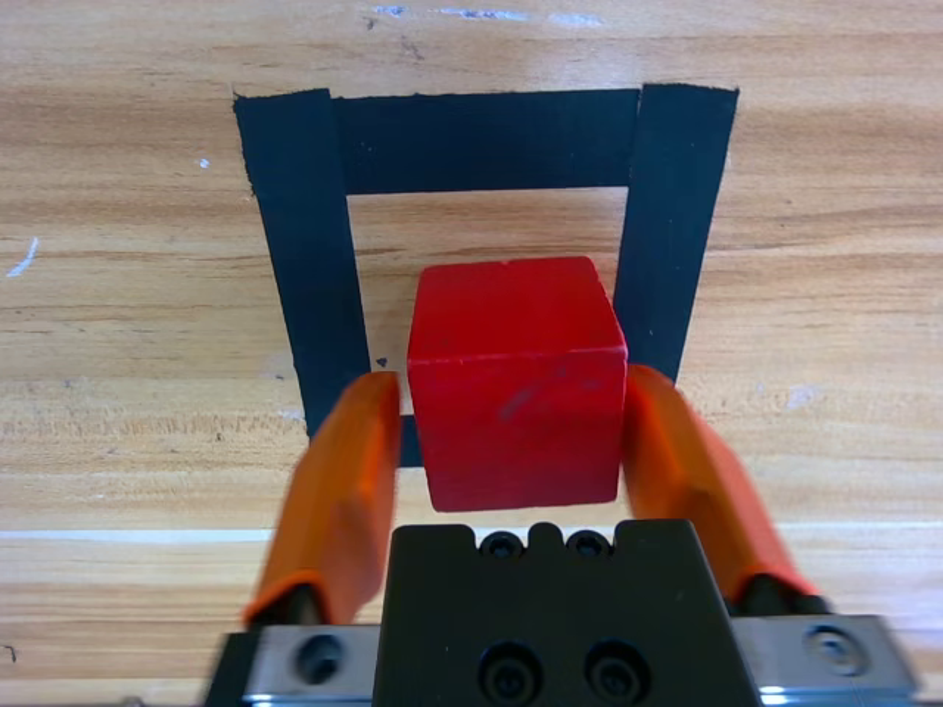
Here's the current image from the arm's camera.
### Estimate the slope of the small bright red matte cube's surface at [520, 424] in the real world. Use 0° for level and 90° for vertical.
1°.

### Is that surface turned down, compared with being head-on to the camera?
Yes.

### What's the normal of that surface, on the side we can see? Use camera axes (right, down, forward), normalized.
[-0.01, 0.53, -0.85]

